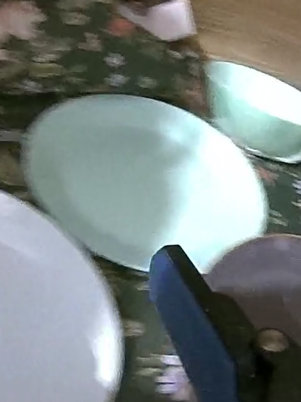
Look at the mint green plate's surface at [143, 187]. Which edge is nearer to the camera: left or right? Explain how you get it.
Normal (right, down, forward): (0.30, -0.67, -0.68)
Result: Left
